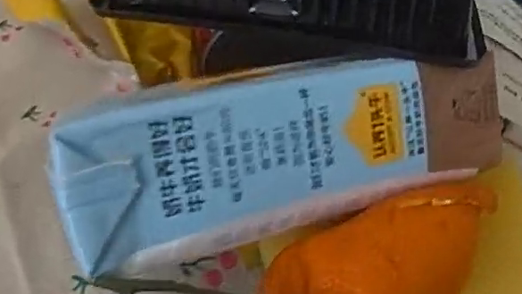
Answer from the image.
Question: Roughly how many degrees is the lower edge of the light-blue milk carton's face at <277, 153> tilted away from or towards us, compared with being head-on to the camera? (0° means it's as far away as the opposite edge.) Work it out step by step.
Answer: Normal (right, down, forward): (0.34, -0.01, -0.94)
Result: 0°

